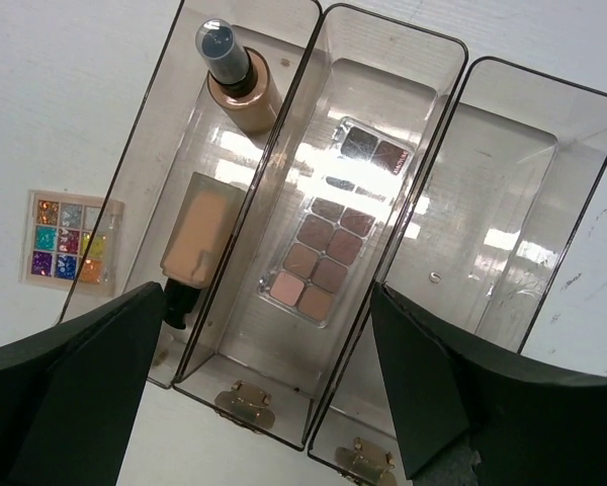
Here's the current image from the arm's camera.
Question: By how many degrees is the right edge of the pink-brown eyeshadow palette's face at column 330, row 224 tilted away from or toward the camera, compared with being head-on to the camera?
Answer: Toward the camera by 2°.

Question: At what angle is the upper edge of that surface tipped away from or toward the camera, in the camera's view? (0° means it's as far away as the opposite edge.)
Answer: Away from the camera by 3°.

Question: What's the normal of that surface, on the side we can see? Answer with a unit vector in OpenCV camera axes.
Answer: [-0.11, 0.00, -0.99]

